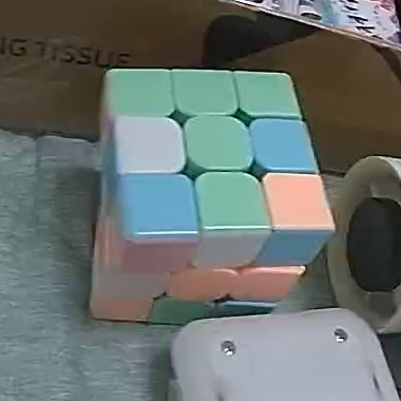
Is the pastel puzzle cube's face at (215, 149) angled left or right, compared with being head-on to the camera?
right

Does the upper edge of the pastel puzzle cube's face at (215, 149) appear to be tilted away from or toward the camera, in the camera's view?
away

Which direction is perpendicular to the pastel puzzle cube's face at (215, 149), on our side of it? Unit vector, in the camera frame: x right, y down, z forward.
x=0.20, y=-0.54, z=-0.82

